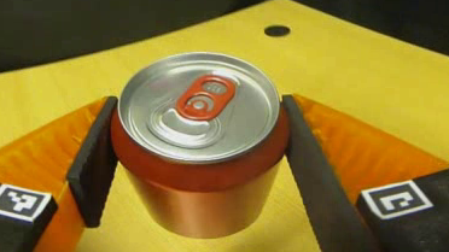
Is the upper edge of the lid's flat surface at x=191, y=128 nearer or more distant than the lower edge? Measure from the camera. more distant
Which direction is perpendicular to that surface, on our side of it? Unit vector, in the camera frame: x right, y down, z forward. (-0.04, -0.38, -0.93)
